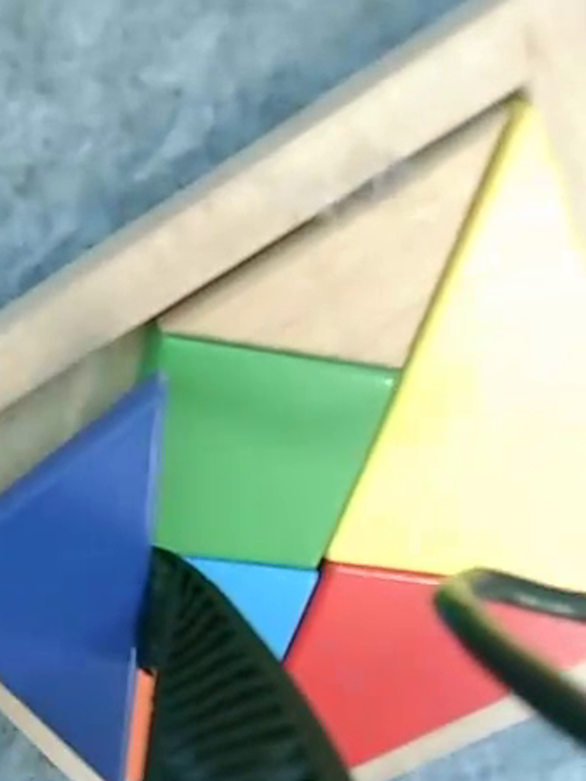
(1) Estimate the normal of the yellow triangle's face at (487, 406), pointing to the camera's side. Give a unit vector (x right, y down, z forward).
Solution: [0.34, 0.43, -0.84]
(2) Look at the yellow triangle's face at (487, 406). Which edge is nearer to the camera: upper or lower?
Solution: The upper edge.
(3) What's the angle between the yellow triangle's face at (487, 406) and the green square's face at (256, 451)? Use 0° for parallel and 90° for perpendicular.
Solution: 1°.
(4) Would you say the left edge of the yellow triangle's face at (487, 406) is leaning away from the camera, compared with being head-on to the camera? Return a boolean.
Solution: False
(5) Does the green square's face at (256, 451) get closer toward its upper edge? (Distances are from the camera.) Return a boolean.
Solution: True
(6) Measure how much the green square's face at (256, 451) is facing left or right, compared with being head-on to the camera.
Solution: 18° right.
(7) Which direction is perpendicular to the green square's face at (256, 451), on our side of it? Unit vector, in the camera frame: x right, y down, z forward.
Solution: [0.32, 0.42, -0.85]
